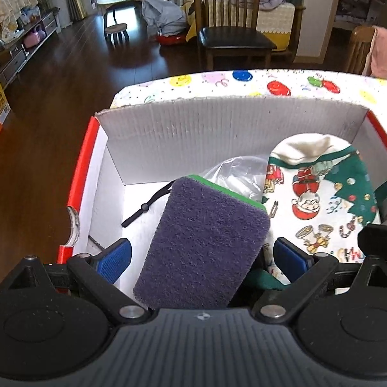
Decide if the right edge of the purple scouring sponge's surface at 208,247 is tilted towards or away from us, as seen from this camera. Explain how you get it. Normal (right, down, forward): [-0.23, -0.06, -0.97]
Result: Towards
